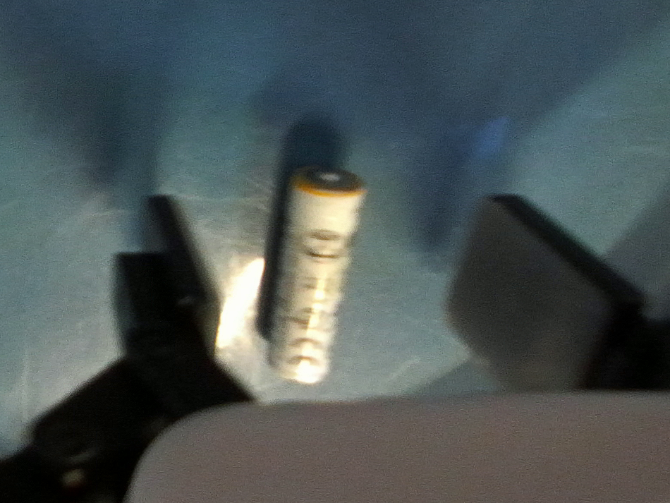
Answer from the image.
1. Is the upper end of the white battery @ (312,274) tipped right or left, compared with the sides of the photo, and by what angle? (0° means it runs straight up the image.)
Right by 10°.
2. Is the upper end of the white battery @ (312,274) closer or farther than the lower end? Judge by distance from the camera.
Closer.
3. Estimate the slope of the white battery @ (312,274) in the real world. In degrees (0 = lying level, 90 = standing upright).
4°.
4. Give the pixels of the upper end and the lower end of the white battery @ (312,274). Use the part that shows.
(332,169) and (292,380)
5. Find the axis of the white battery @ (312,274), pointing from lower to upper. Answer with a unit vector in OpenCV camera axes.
(0.16, -0.84, -0.52)
